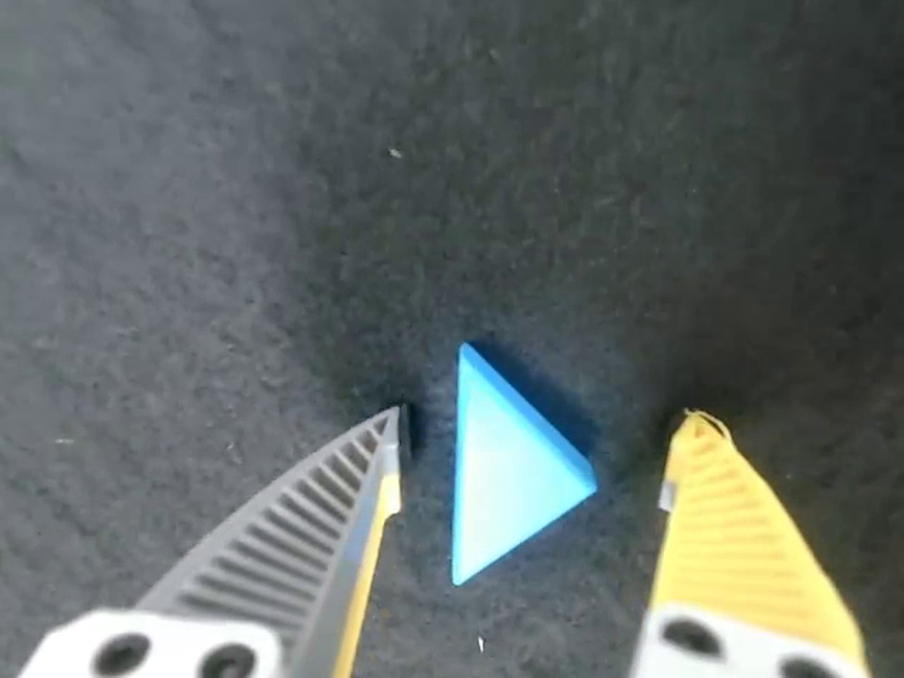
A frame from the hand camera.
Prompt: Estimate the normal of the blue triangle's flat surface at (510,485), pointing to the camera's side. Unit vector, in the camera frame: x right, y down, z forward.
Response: x=0.04, y=0.32, z=-0.95

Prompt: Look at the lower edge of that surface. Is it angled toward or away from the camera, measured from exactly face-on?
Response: away from the camera

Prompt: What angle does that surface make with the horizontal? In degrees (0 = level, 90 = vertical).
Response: 8°

